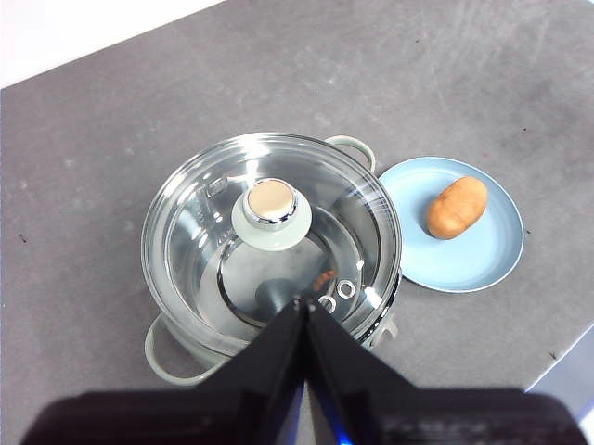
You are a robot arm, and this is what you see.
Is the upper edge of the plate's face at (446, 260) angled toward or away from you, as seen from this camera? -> away from me
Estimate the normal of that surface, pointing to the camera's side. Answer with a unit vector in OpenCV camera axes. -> [-0.01, -0.48, -0.88]
